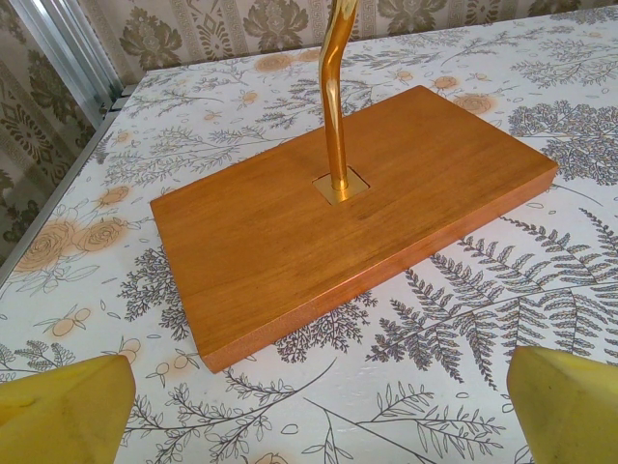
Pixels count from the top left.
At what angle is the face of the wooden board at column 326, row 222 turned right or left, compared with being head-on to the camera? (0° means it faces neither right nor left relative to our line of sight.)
9 deg left.

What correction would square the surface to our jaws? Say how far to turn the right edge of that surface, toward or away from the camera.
Turn it 7 deg away from the camera.

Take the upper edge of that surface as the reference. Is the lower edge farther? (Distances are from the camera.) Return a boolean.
False

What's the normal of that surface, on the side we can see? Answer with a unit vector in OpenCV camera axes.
(-0.15, -0.65, -0.75)

